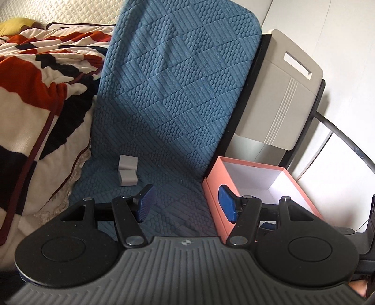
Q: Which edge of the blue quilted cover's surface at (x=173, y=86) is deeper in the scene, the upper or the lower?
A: the lower edge
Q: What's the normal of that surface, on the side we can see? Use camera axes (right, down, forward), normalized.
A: (0.14, 0.51, -0.85)
